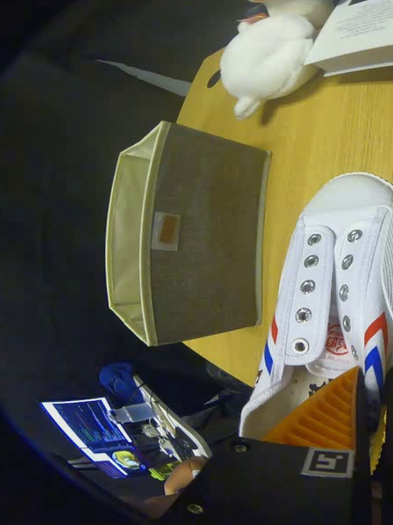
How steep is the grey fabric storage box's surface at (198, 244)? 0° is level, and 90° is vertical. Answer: 85 deg
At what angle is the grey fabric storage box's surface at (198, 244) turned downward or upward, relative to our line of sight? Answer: Down by 2 deg
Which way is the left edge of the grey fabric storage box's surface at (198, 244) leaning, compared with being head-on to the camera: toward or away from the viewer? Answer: Toward
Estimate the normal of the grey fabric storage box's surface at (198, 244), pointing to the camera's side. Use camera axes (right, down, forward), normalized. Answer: [0.53, 0.07, -0.84]
